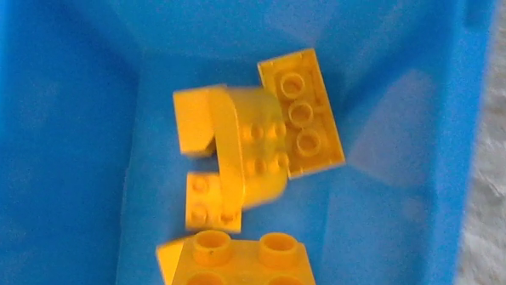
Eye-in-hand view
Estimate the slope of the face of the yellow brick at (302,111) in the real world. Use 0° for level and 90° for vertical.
5°
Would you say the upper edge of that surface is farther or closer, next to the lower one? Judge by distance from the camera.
Farther
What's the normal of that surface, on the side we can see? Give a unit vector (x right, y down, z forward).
x=-0.04, y=-0.09, z=-0.99
